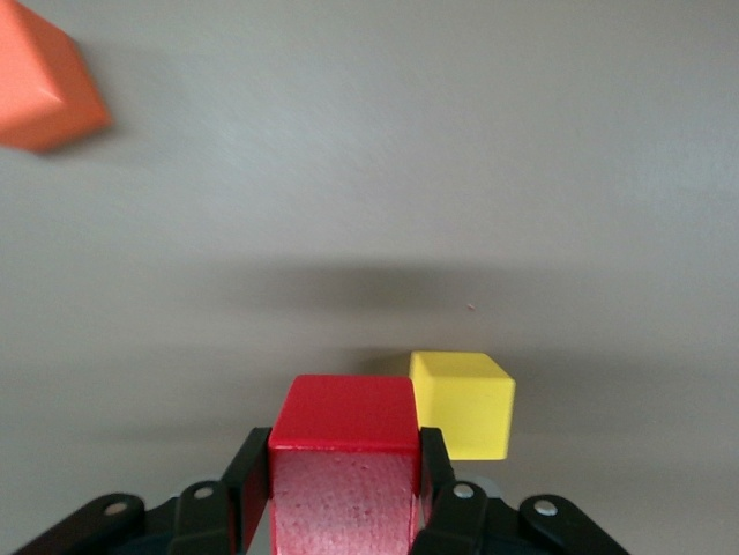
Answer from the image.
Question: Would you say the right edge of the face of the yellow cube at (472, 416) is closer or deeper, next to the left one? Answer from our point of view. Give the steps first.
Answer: Normal (right, down, forward): (0.10, 0.04, -0.99)
Result: deeper

